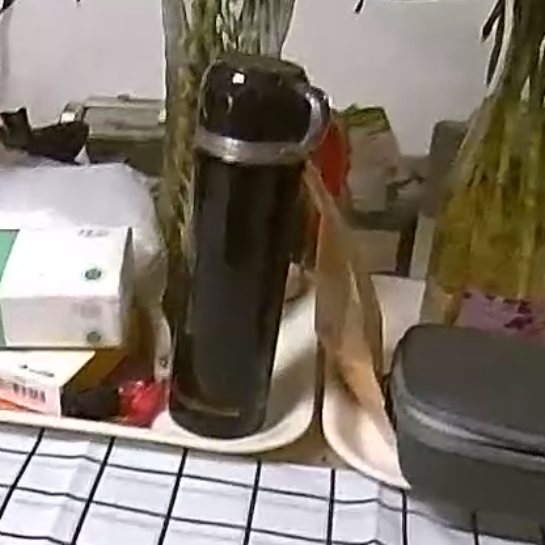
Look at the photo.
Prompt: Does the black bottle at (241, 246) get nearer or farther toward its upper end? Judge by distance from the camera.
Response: nearer

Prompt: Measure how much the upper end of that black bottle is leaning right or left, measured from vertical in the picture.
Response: right by 7°

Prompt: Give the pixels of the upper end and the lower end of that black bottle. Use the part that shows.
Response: (262, 57) and (217, 437)

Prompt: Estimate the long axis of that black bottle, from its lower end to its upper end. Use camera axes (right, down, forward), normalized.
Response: (0.13, -0.90, -0.42)

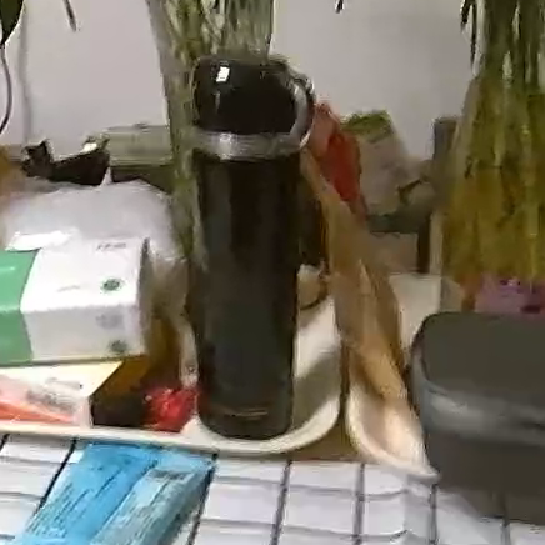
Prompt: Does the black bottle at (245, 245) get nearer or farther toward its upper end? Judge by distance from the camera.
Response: nearer

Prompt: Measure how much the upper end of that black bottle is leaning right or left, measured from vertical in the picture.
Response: right by 1°

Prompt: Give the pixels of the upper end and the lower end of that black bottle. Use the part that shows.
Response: (245, 55) and (236, 437)

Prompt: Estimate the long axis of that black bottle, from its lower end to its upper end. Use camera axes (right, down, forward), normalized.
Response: (0.07, -0.92, -0.39)

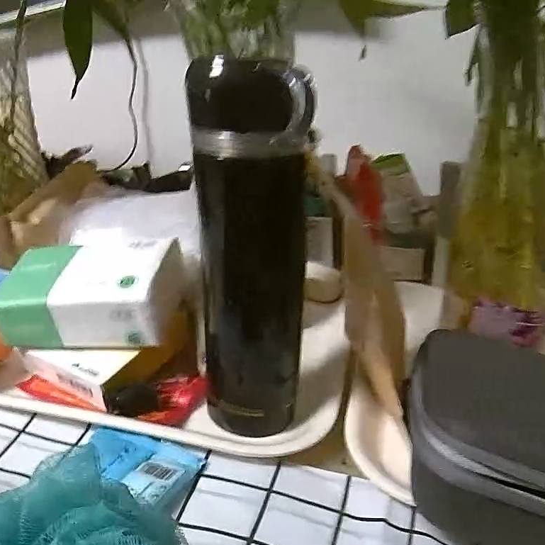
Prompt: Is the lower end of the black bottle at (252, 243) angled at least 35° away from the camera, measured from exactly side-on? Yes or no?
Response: no

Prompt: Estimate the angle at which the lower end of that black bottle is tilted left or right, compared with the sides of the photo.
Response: right by 1°

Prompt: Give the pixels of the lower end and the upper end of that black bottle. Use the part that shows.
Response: (247, 436) and (241, 55)

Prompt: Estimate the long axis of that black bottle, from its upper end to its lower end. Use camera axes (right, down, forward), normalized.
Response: (-0.05, 0.91, 0.42)

